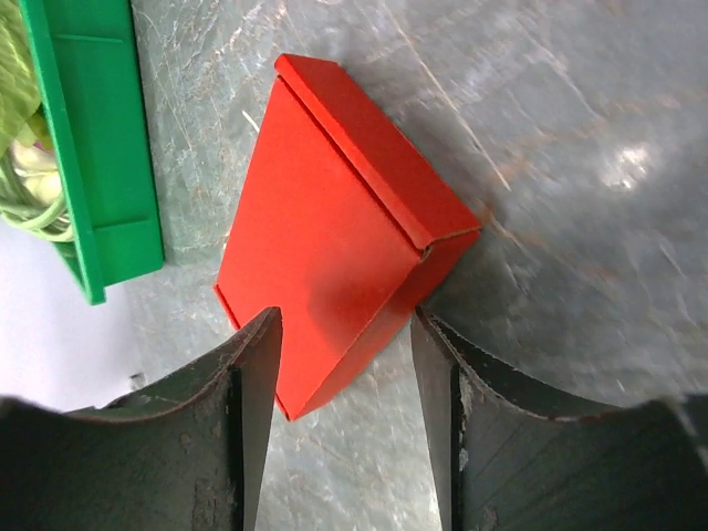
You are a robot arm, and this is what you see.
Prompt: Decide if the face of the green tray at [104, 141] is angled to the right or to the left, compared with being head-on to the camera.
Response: Right

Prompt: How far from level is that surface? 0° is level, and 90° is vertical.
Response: 79 degrees

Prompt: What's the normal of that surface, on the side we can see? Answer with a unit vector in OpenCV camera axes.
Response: (0.80, 0.28, -0.53)

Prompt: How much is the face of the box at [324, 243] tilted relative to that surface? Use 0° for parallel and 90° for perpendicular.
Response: 78 degrees

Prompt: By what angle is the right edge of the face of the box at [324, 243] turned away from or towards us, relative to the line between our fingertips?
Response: Towards by 50 degrees

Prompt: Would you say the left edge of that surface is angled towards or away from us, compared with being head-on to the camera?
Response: Away

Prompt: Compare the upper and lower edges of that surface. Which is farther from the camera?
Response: Lower

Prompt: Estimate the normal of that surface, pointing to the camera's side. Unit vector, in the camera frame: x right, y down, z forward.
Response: (-0.75, 0.23, -0.62)

